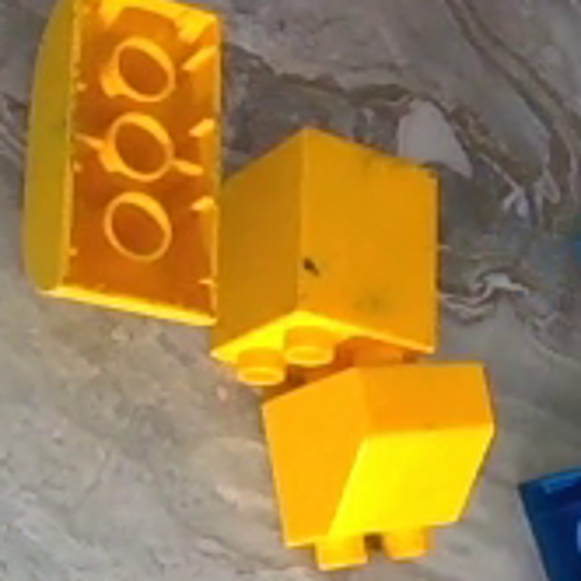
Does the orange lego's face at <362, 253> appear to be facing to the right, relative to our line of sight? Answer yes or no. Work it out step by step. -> Normal (right, down, forward): [0.55, -0.28, -0.79]
Result: Yes.
